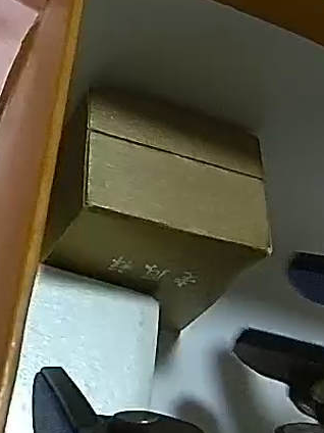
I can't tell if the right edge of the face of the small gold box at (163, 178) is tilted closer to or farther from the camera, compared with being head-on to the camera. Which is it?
farther
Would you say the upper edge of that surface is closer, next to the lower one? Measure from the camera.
nope
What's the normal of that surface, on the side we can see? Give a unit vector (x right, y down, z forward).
[0.44, -0.50, -0.75]
